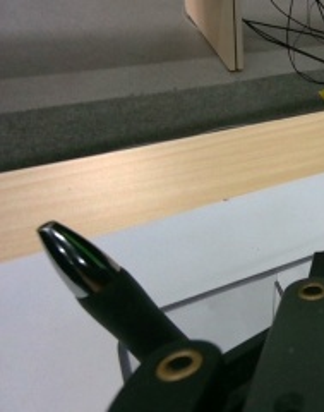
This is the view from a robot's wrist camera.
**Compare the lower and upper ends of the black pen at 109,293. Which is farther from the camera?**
Lower

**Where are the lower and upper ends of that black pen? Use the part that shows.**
168,354 and 44,224

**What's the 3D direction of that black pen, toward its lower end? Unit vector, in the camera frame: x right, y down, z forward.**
[0.52, 0.81, 0.29]

